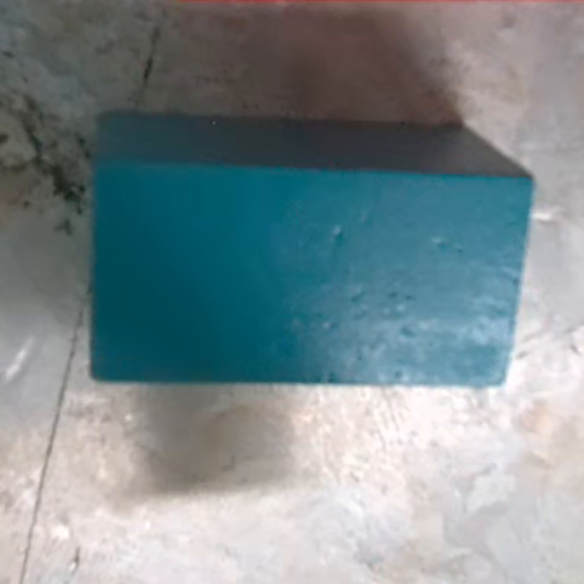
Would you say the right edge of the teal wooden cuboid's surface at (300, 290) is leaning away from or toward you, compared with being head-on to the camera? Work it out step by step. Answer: Normal (right, down, forward): x=0.15, y=0.35, z=-0.92
Result: away
